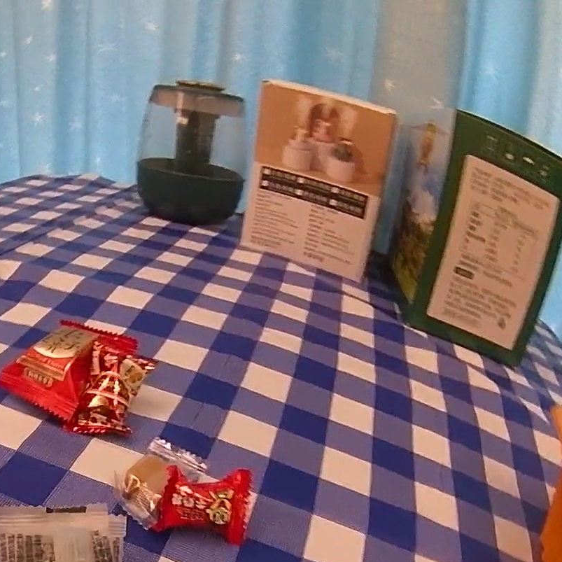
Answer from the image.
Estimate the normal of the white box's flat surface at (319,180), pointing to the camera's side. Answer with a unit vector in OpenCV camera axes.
(-0.20, 0.24, -0.95)
